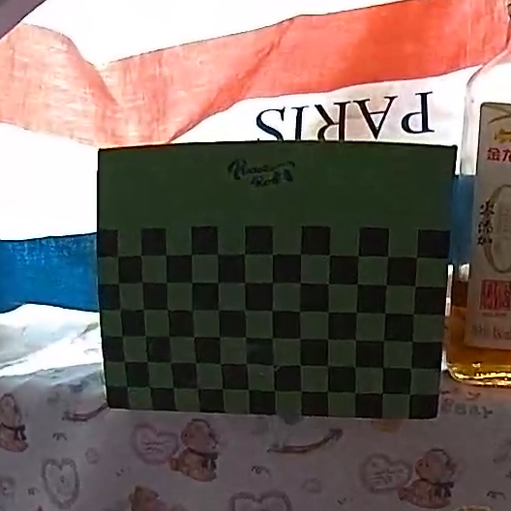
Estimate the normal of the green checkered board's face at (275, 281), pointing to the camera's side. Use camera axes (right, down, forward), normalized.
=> (-0.21, 0.12, -0.97)
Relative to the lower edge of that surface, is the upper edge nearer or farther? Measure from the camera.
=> Nearer.
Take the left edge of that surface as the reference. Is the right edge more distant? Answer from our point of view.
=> No.
